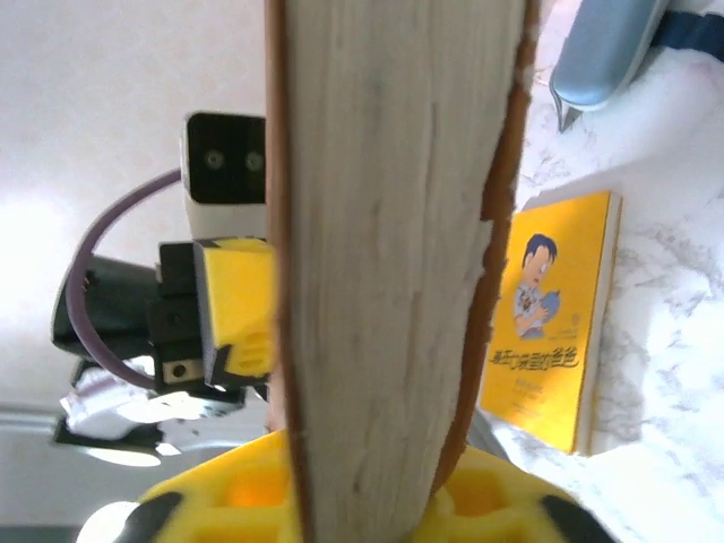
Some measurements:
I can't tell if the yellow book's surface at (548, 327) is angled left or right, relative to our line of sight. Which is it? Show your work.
Normal (right, down, forward): (-0.95, -0.18, -0.24)
Result: left
